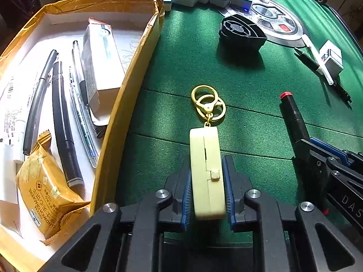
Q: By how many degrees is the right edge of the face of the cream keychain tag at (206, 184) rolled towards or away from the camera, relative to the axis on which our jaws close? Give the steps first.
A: Normal (right, down, forward): [-0.17, -0.32, -0.93]
Line between the fingertips: [0.99, 0.01, -0.13]
Result: 3 degrees towards
